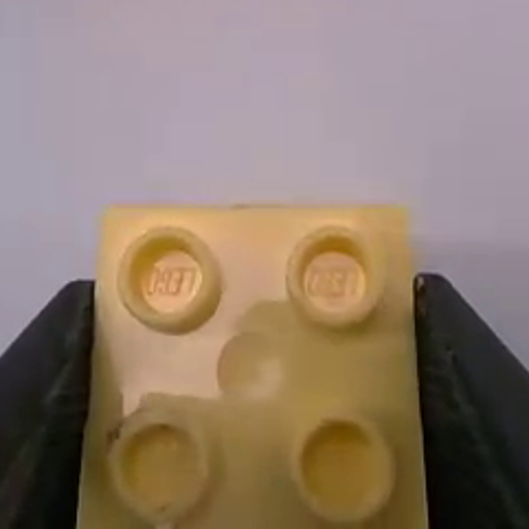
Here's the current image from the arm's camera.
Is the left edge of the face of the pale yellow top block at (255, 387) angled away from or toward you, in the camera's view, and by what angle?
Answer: Away by 1°
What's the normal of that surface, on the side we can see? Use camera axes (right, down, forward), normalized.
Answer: x=0.00, y=-0.07, z=-1.00
